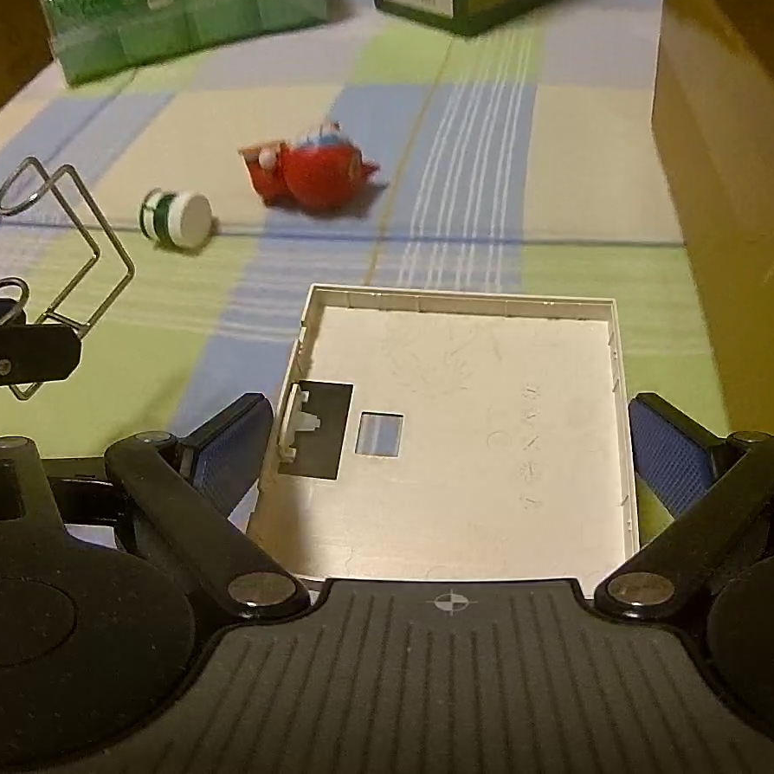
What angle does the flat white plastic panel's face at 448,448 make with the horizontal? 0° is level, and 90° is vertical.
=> 6 degrees
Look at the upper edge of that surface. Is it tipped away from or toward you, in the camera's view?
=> Away
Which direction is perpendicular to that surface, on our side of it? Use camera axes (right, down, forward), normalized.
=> [-0.09, -0.50, -0.86]
